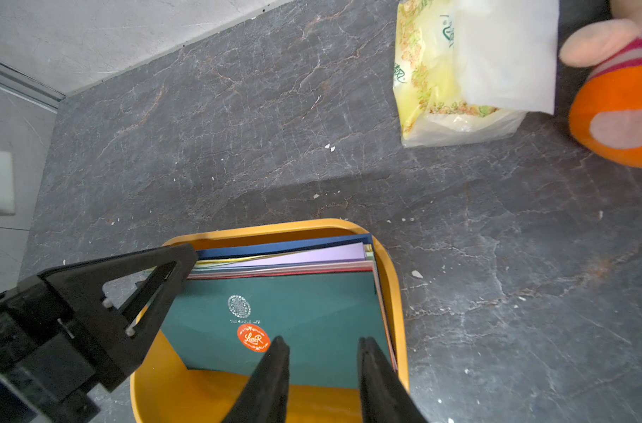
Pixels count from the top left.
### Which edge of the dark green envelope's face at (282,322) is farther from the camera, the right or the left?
The left edge

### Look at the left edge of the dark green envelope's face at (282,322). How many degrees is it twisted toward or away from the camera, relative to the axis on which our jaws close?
Away from the camera by 14°

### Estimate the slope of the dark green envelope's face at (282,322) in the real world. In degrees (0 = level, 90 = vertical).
34°

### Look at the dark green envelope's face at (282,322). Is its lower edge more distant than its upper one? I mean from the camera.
Yep

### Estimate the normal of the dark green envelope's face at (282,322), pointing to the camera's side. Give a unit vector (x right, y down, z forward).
[-0.27, 0.40, -0.88]

